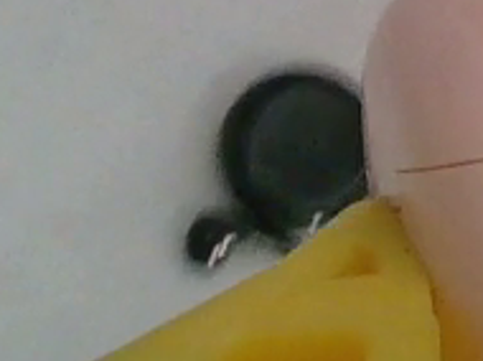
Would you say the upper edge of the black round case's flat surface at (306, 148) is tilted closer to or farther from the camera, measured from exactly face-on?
farther

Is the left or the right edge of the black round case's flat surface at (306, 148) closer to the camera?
left

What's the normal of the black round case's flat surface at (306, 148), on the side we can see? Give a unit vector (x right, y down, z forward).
[0.20, -0.18, -0.96]

